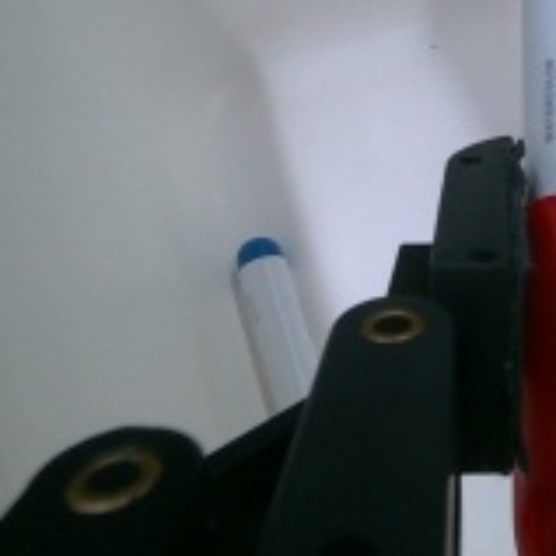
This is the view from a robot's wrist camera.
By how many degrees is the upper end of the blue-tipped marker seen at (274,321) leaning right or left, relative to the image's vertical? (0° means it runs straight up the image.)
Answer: 16° left
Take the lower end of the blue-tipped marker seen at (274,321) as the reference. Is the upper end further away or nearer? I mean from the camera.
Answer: further away
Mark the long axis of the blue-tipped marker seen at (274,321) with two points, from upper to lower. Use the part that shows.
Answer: (251,239) and (298,405)
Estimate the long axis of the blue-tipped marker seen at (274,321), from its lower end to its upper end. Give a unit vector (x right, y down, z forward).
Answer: (-0.26, -0.83, 0.49)
